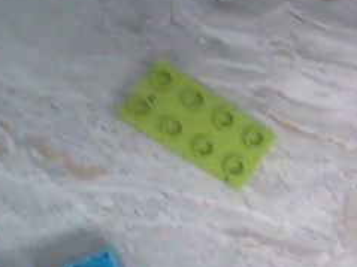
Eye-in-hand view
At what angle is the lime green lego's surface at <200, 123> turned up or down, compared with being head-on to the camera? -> 6° up.
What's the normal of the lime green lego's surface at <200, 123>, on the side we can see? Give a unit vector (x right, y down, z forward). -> [0.03, -0.09, -1.00]
